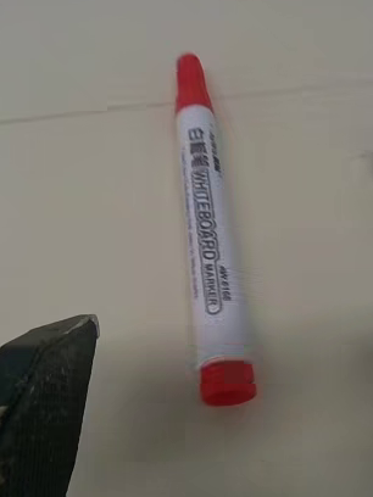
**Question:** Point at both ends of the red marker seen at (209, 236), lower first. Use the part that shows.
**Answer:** (230, 405) and (186, 55)

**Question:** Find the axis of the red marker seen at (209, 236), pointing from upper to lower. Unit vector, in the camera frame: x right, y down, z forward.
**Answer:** [0.07, 0.80, -0.60]

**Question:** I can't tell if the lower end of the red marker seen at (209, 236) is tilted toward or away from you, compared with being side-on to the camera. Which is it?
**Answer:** toward me

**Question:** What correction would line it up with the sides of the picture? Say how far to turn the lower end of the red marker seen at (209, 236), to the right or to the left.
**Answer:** turn it 7 degrees to the left

